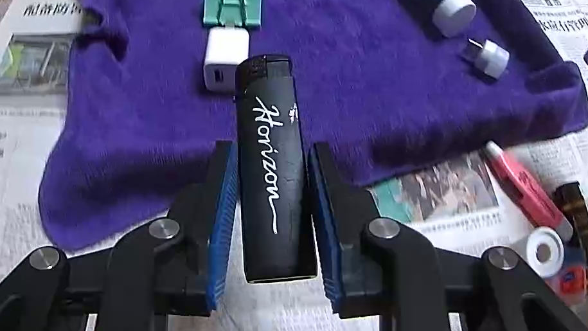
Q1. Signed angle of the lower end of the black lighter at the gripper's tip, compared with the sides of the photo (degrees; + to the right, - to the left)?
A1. 4

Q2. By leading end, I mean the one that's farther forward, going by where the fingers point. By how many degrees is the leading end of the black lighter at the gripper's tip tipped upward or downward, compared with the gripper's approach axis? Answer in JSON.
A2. {"direction": "up", "degrees": 43}

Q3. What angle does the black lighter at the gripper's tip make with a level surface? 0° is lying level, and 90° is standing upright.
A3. 11 deg.

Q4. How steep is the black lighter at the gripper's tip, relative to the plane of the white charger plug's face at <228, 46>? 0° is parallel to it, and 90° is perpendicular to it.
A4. 6 deg.

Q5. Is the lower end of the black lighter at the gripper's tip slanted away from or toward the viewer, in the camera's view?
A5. Toward.

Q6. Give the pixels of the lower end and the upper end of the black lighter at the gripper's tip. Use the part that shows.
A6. <278, 280> and <264, 54>

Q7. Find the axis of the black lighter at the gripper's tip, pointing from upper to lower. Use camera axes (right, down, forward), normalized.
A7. x=0.08, y=0.96, z=-0.26

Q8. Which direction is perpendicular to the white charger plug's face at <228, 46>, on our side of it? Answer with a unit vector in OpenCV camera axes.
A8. x=0.20, y=-0.36, z=-0.91

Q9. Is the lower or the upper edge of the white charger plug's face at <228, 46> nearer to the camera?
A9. The lower edge.

